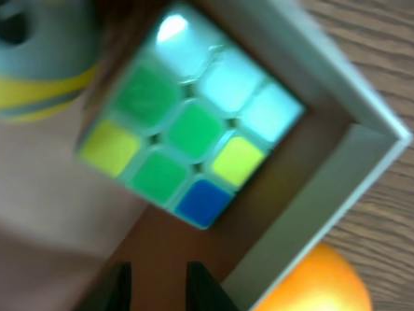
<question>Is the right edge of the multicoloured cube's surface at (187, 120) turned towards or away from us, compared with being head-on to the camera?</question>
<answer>Away.</answer>
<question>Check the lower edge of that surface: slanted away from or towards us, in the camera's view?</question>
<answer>Away.</answer>
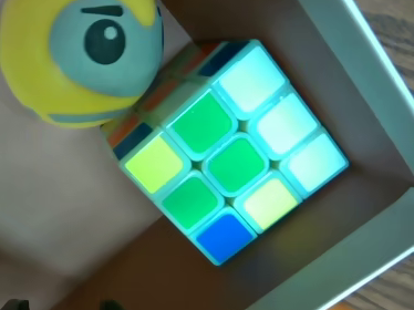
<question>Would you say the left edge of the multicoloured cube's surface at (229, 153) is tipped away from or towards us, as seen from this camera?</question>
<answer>Towards.</answer>
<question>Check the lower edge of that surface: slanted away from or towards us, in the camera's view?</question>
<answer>Away.</answer>
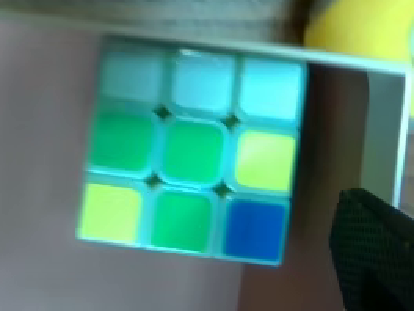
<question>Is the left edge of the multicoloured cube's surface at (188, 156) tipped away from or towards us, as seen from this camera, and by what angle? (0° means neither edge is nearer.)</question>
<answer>8° towards.</answer>
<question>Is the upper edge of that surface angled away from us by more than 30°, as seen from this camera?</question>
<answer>No.</answer>
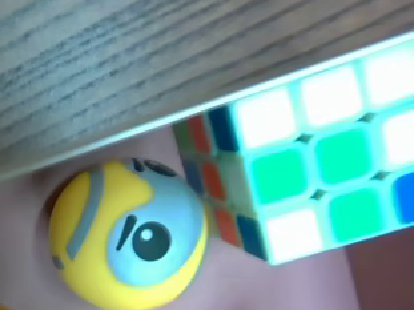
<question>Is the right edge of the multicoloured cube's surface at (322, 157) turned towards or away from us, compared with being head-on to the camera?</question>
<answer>Away.</answer>
